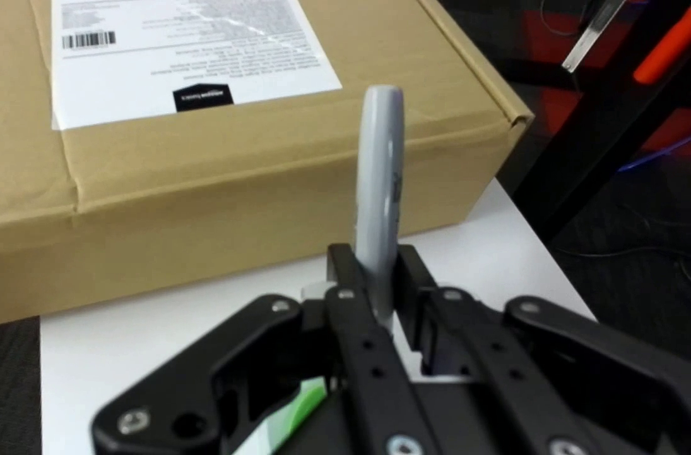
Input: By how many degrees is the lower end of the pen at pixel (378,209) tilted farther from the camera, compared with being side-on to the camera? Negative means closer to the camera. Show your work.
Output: Ends: lower (374,329); upper (382,85)
Axis, upper to lower (right, down, forward): [-0.02, 0.99, 0.16]
Result: 7
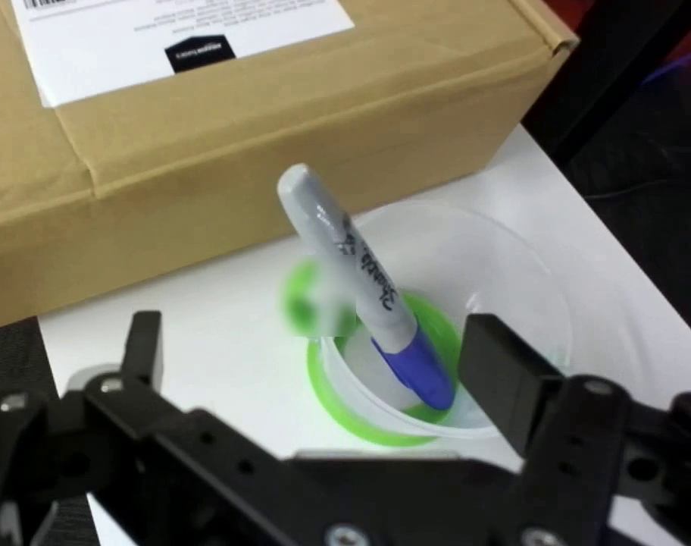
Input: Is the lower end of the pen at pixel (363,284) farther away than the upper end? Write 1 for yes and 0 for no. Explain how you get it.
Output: Ends: lower (446,408); upper (287,169)
Axis, upper to lower (right, down, forward): [0.43, 0.65, 0.62]
Result: 1
